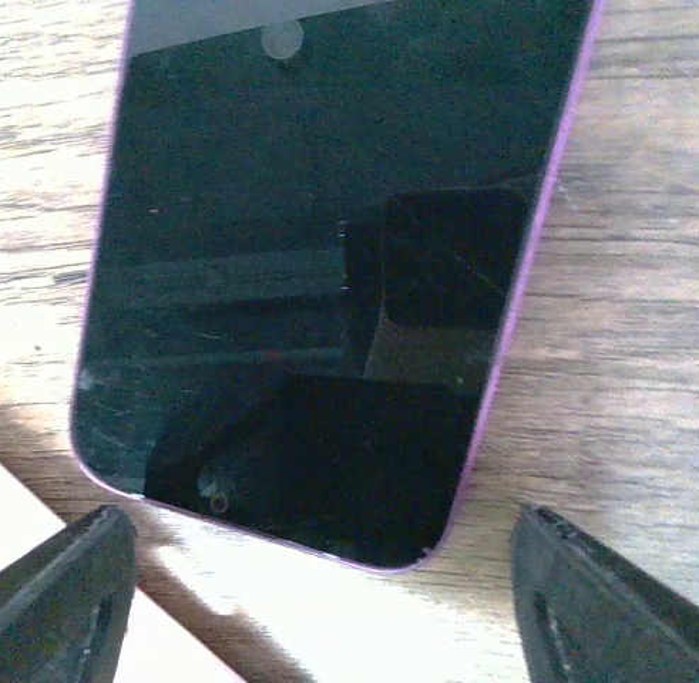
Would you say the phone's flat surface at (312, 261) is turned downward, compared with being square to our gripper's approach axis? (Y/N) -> N
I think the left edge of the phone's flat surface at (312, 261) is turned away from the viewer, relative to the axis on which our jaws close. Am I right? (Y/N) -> Y
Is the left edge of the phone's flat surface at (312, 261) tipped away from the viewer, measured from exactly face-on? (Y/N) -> Y
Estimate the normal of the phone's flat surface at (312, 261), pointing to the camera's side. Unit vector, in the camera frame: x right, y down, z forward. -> [-0.12, 0.12, -0.99]
